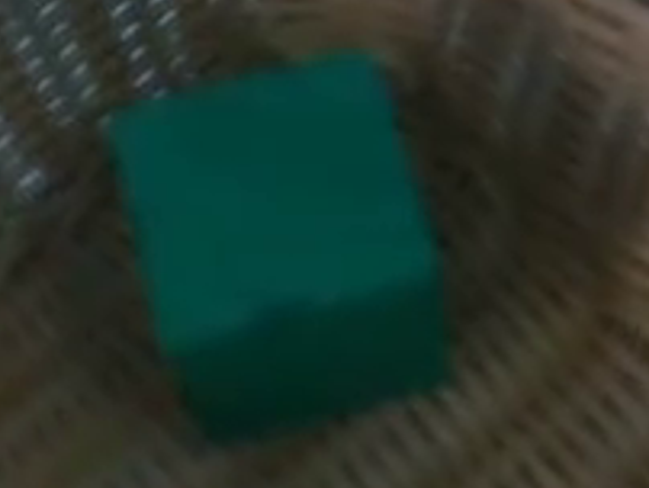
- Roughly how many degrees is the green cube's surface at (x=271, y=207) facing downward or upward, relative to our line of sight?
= Up by 28°.
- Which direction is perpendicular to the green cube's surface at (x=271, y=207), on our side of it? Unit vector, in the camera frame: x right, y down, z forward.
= x=-0.11, y=-0.45, z=-0.88
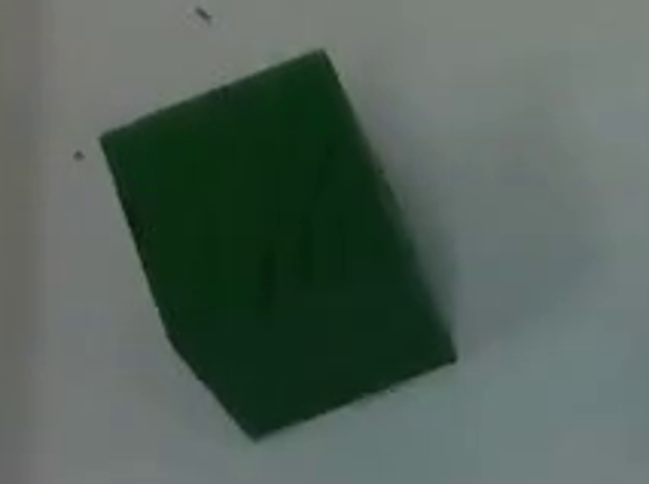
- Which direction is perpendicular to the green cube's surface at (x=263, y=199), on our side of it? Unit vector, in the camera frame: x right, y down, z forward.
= x=-0.25, y=-0.44, z=-0.86
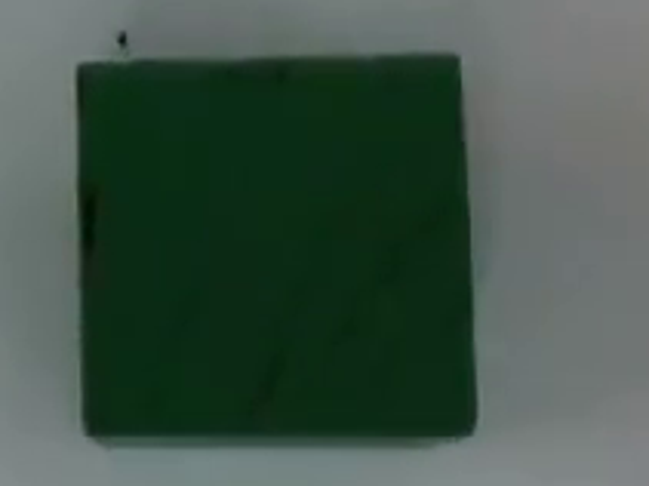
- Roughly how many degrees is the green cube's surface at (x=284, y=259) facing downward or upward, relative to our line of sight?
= Up by 8°.
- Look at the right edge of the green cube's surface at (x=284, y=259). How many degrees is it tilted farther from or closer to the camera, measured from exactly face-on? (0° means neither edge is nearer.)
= Farther by 4°.
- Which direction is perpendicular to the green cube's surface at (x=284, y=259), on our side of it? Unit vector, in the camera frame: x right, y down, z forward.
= x=0.08, y=-0.15, z=-0.99
